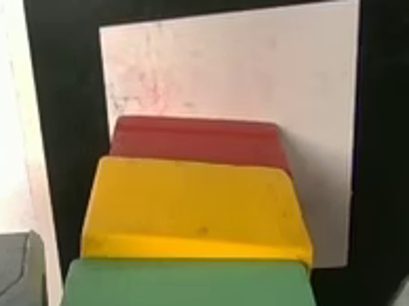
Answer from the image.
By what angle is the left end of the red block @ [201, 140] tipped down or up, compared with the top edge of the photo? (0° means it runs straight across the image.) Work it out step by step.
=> Ends: left [112, 134]; right [293, 147]
Result: Up by 4 degrees.
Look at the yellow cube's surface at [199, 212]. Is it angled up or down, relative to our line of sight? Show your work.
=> Normal (right, down, forward): x=0.09, y=-0.93, z=-0.36
Result: Up.
